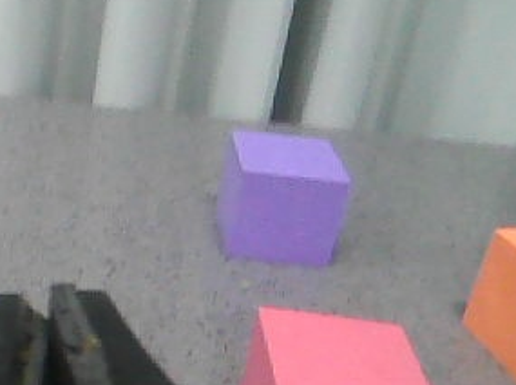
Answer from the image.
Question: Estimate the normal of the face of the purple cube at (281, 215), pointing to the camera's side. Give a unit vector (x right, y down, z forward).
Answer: (0.14, 0.49, -0.86)

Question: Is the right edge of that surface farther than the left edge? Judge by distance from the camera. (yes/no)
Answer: yes

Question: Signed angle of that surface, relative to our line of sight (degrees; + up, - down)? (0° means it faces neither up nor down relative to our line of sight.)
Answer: -31

